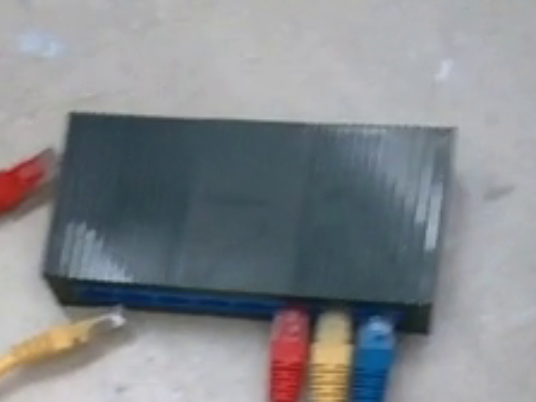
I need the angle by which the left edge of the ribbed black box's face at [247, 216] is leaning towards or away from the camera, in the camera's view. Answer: 7° away
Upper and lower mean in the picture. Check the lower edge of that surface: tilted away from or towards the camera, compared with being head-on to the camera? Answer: towards
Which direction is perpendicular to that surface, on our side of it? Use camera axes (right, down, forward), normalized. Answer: [-0.09, -0.43, -0.90]
